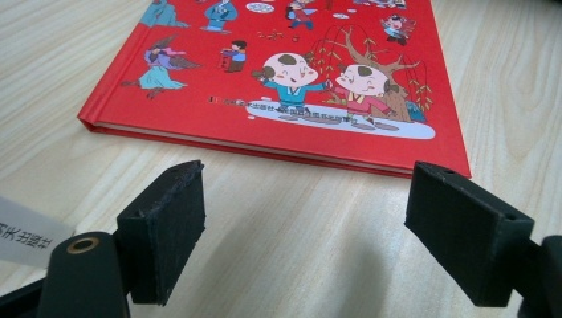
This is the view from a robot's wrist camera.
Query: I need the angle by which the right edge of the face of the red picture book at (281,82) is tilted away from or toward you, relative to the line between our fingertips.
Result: away by 3°
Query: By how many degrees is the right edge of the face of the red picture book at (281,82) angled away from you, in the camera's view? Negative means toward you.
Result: 5
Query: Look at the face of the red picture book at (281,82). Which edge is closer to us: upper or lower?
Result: lower
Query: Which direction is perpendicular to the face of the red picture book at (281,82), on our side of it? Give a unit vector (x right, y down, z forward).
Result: (0.06, -0.51, -0.86)
